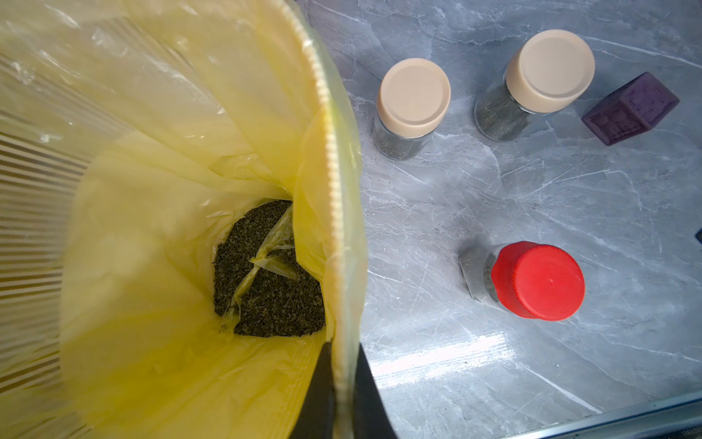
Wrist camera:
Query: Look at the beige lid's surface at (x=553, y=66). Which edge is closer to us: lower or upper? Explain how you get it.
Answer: Normal (right, down, forward): [-0.04, -0.08, -1.00]
Result: Lower
